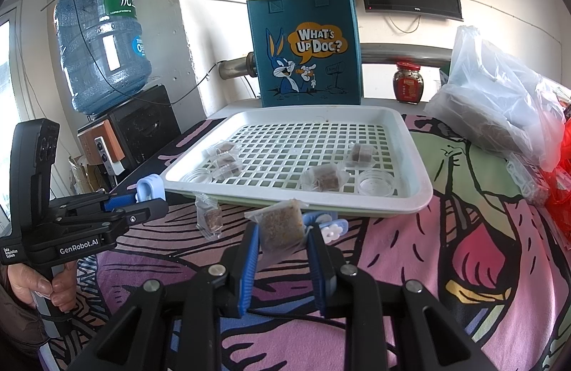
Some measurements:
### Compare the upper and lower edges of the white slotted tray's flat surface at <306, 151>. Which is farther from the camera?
Upper

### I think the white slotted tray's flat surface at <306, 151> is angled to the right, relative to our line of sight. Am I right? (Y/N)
N

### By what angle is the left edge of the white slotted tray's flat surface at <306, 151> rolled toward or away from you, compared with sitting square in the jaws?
9° away

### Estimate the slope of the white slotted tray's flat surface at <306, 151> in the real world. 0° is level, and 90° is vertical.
1°

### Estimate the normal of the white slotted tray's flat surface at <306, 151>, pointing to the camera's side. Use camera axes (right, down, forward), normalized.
(-0.14, -0.79, -0.60)

